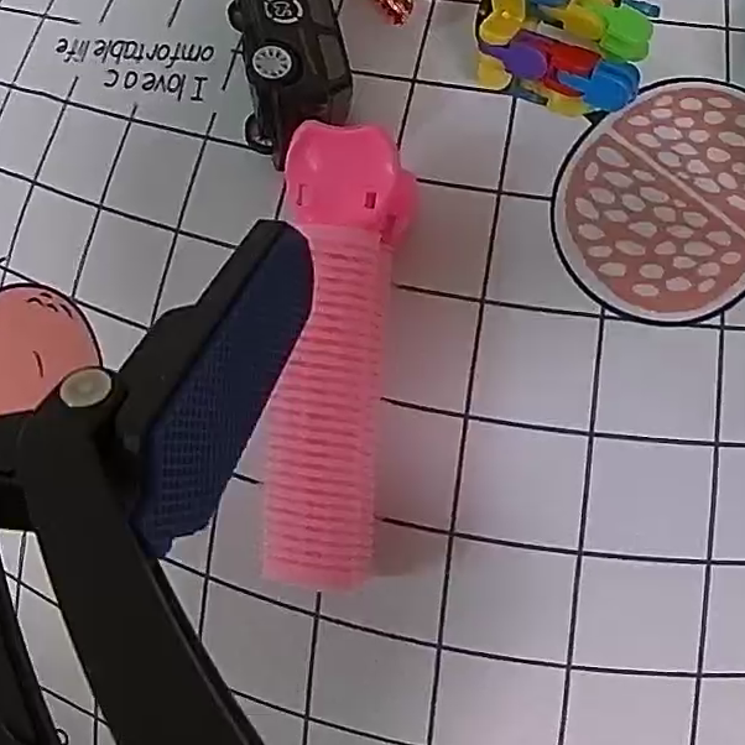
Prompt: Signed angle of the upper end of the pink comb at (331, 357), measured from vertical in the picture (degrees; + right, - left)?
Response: 6

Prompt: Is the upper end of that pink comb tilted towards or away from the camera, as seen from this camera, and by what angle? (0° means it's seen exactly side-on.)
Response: 6° away

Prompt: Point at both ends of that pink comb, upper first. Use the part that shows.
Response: (363, 125) and (314, 587)

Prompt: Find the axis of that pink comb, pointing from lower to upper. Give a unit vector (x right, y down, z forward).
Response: [0.11, -0.99, 0.08]

